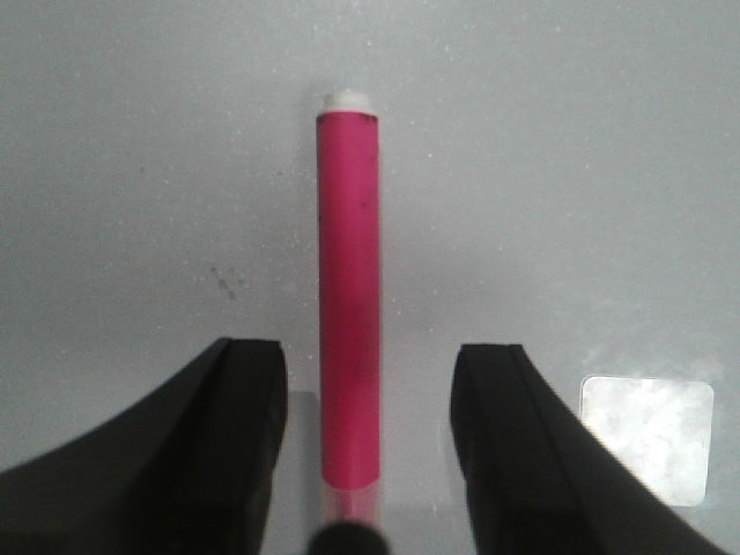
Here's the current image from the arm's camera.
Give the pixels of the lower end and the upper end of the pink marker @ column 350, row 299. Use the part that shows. column 352, row 523 and column 347, row 90
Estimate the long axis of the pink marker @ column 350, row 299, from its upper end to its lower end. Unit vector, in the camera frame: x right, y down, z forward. x=0.01, y=1.00, z=0.06
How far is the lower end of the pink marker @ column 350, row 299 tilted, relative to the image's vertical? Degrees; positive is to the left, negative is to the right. -1
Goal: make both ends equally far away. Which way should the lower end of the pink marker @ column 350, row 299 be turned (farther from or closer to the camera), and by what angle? turn it closer to the camera by 6°
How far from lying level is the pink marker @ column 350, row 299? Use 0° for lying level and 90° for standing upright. 2°
